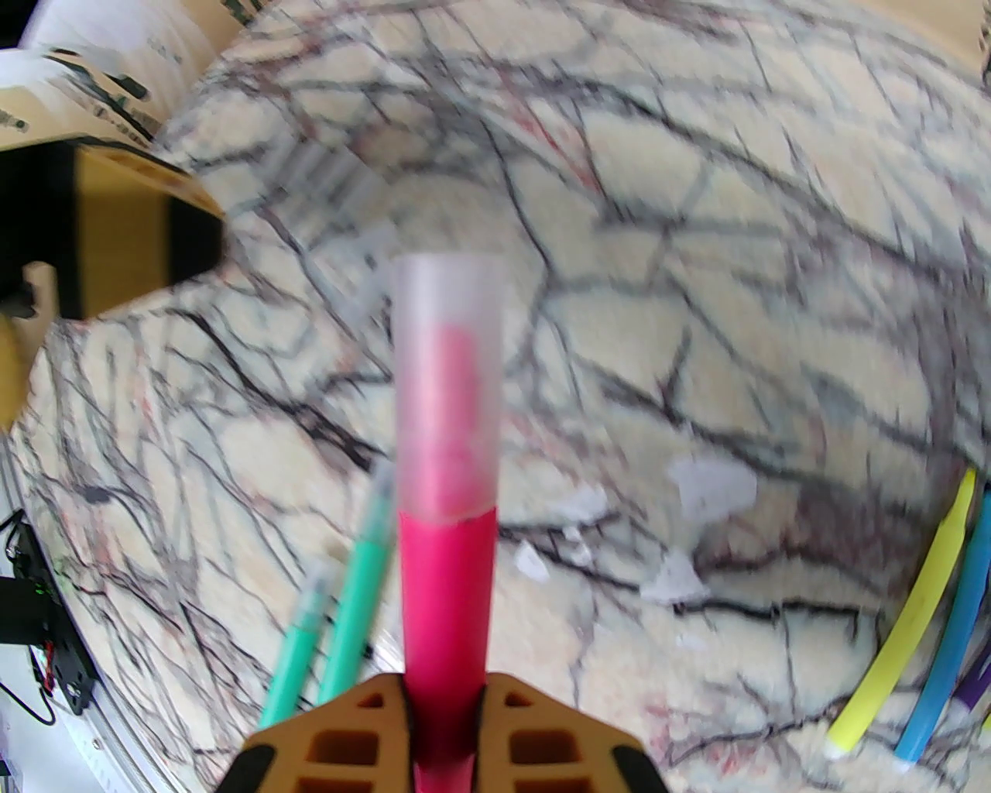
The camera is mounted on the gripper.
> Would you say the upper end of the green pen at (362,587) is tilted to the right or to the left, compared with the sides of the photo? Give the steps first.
Ends: upper (395,462); lower (331,708)
Result: right
